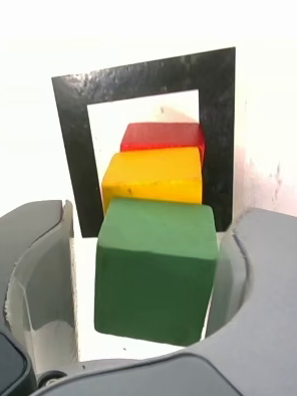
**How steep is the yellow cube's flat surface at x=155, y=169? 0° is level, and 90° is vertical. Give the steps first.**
Normal (right, down, forward): [-0.04, -0.90, -0.43]
Up: [-0.06, 0.42, -0.91]
Result: 89 deg.

